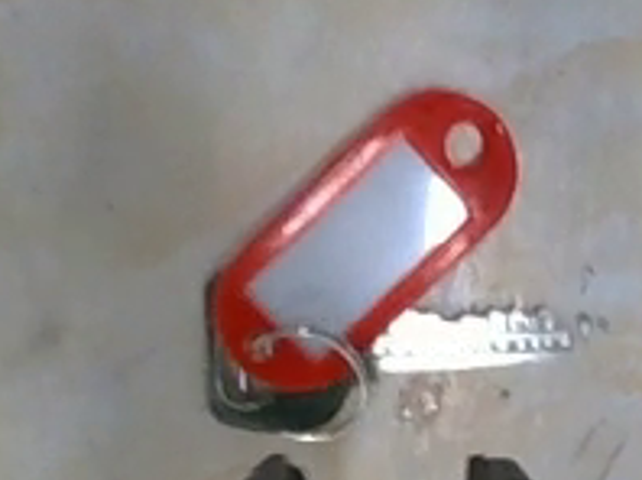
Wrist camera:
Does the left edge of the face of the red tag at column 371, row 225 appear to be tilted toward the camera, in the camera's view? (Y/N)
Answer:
Y
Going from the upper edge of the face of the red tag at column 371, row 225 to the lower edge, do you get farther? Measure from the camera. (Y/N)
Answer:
Y
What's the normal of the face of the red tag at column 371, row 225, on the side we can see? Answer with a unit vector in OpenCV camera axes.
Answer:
x=0.14, y=0.17, z=-0.98
